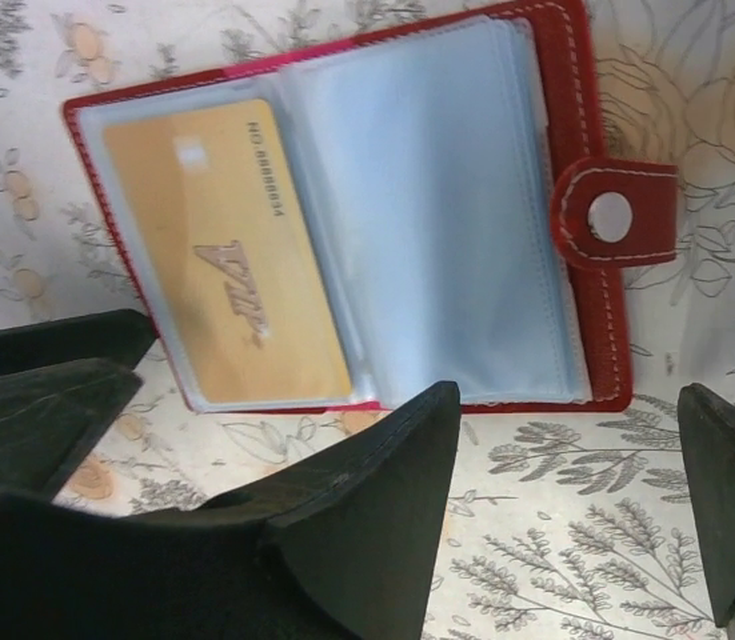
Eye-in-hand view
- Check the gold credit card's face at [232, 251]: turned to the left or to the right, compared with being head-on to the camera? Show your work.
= Normal (right, down, forward): (-0.50, 0.34, -0.80)
Result: to the left
